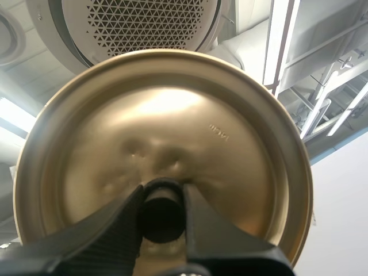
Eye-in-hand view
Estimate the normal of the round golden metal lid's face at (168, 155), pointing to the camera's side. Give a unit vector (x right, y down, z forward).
[-0.02, 0.03, -1.00]

